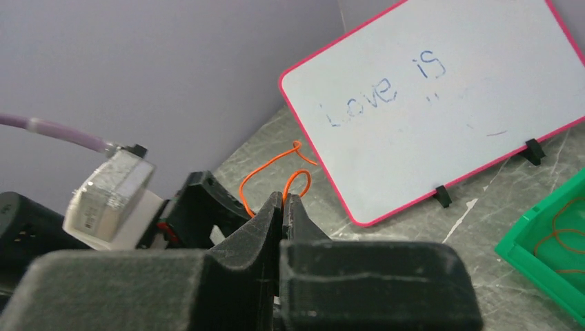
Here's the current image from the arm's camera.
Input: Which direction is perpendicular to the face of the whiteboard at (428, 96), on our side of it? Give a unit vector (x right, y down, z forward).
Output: (-0.18, 0.05, -0.98)
